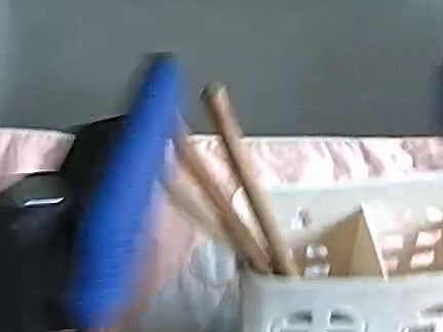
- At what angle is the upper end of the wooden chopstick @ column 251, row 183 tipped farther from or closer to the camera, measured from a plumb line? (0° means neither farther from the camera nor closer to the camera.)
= Closer to the camera by 2 deg.
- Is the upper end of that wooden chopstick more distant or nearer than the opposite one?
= Nearer.
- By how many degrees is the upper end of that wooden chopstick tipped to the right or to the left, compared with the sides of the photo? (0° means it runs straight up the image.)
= To the left by 23 deg.
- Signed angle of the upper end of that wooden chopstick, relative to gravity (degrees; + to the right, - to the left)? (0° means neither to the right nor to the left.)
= -18
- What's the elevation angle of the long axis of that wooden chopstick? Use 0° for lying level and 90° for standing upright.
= 72 deg.
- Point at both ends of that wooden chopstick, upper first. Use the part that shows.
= column 211, row 85 and column 293, row 279
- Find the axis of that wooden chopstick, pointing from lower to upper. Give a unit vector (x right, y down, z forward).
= (-0.30, -0.71, -0.64)
